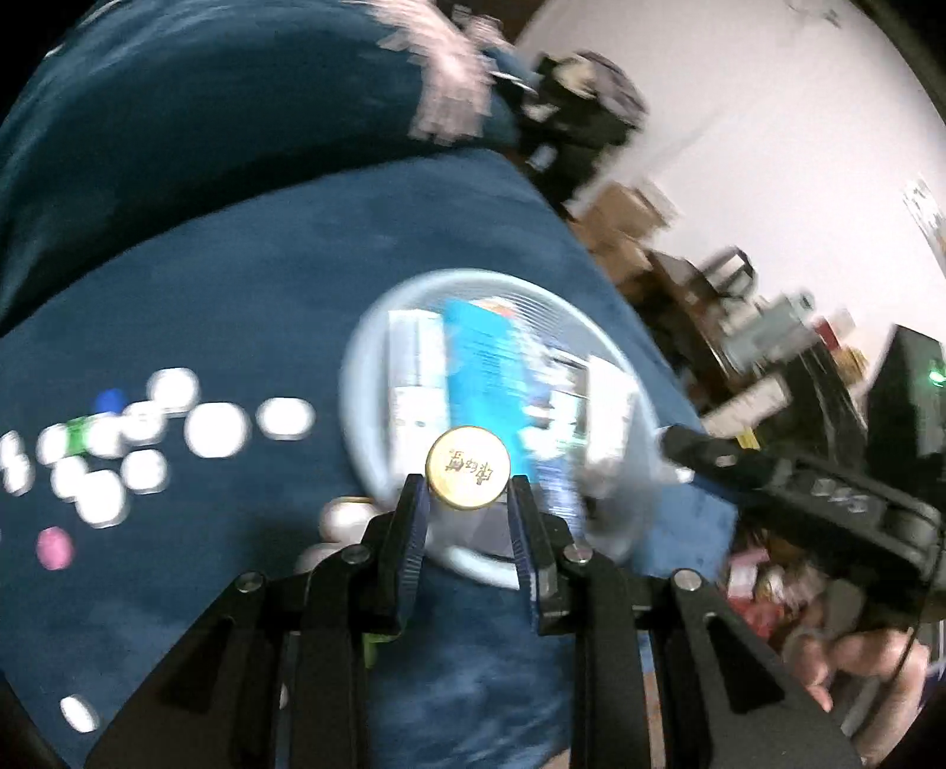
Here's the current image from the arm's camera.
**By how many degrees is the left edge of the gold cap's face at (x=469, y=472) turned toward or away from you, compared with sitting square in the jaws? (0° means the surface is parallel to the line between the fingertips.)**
Toward by 4 degrees

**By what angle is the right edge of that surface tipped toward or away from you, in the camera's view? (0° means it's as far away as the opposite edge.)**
Away by 5 degrees

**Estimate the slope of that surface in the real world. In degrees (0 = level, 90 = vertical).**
23 degrees

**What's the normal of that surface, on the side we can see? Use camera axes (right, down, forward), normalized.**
(0.09, -0.36, -0.93)

